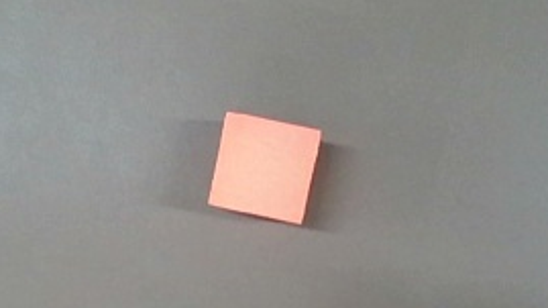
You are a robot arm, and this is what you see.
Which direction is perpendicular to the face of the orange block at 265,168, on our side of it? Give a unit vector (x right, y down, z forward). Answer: [0.03, -0.05, -1.00]
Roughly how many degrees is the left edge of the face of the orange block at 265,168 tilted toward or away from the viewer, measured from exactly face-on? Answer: 1 degree toward the viewer
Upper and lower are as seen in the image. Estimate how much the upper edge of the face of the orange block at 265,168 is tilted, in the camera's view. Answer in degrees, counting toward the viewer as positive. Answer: -2
